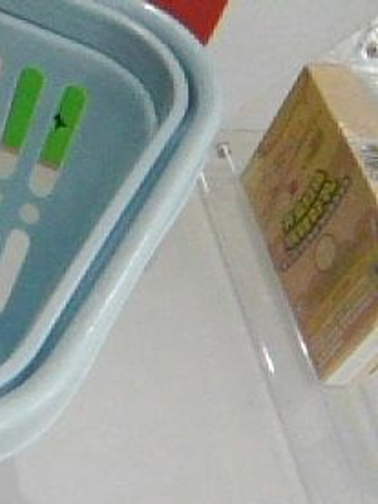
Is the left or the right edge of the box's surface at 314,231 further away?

Left

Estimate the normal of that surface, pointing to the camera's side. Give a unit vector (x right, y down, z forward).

(-0.90, -0.07, -0.43)

